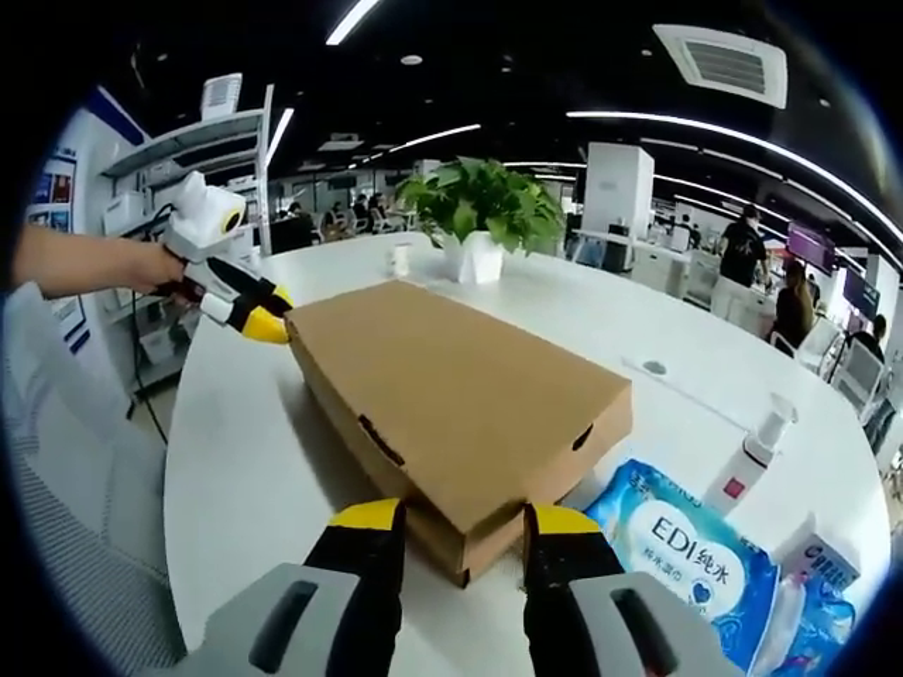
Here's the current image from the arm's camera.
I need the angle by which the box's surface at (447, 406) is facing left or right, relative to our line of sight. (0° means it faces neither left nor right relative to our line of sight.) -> 1° left.
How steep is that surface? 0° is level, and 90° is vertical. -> 2°.
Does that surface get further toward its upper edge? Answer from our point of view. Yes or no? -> Yes.
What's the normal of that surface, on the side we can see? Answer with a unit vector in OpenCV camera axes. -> x=-0.01, y=-0.88, z=-0.47
